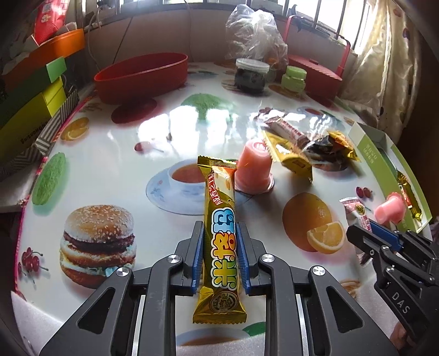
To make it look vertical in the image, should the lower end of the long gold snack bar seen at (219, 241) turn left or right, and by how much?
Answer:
0 deg
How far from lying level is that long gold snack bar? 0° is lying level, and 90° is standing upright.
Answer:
1 deg
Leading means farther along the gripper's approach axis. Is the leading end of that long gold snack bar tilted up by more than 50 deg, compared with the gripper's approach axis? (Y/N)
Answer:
N
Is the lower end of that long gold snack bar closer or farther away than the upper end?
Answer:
Closer
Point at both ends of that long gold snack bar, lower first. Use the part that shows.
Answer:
(219, 324) and (219, 156)
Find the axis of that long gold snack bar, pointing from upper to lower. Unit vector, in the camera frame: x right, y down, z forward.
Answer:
[0.00, 0.81, -0.58]
